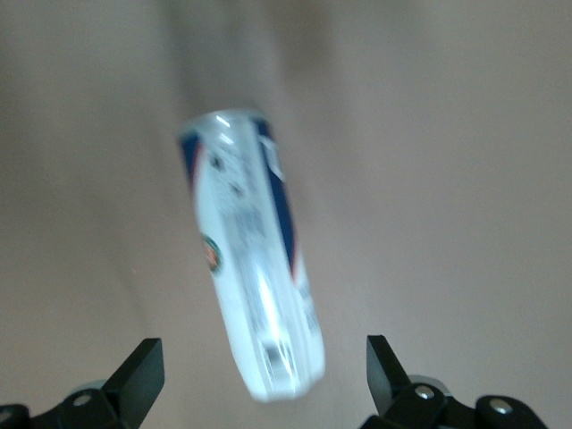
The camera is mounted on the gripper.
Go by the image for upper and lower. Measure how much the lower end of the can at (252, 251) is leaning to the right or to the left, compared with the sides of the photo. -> right by 13 deg
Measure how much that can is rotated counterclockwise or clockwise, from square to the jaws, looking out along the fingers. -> CCW by 12 deg
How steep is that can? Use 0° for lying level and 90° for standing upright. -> 1 deg
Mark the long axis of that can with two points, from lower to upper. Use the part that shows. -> (287, 400) and (220, 111)
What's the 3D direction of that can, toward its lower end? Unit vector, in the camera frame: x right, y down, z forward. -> (0.22, 0.98, 0.03)
